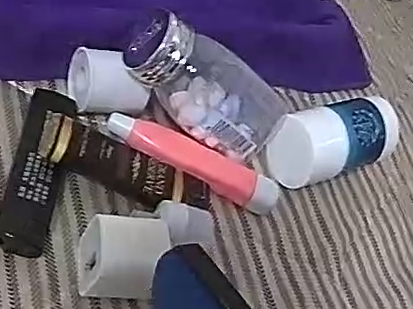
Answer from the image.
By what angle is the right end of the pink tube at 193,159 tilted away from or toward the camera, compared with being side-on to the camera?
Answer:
away by 11°
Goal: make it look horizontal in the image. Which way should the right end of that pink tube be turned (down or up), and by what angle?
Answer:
turn it up by 27°
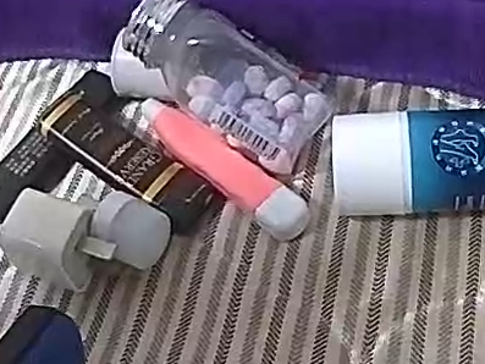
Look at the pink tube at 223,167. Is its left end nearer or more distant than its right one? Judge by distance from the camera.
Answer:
more distant
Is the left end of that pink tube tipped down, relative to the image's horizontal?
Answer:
no
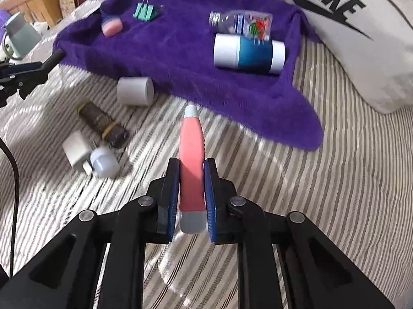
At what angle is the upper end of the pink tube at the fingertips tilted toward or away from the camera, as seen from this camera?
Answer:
away by 15°
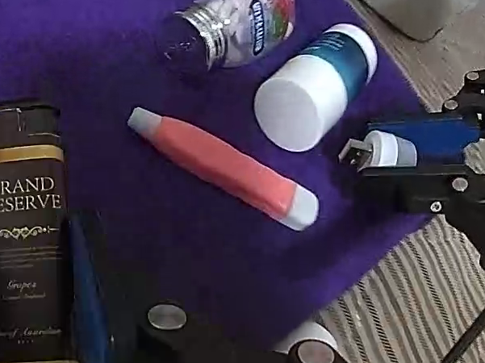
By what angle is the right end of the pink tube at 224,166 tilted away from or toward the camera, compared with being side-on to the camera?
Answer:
away by 13°
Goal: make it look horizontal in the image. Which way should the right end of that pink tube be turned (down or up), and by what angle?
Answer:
turn it up by 29°
